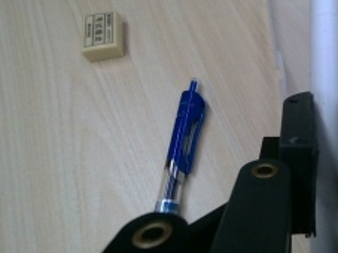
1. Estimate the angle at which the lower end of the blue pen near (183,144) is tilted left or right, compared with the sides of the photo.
14 deg left.
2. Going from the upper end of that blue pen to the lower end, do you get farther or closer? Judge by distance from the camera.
Closer.
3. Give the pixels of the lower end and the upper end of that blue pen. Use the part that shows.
(165,213) and (199,80)
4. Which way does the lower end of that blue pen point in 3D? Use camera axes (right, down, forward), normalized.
(-0.23, 0.92, -0.32)
